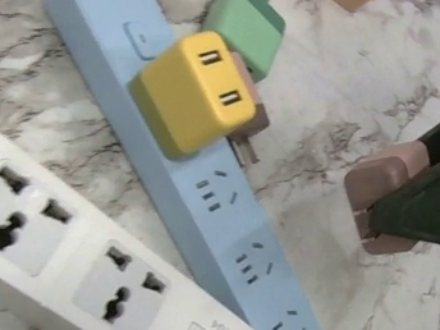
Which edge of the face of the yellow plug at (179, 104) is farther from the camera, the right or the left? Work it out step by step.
Normal (right, down, forward): (-0.65, 0.31, -0.69)
Result: The left edge
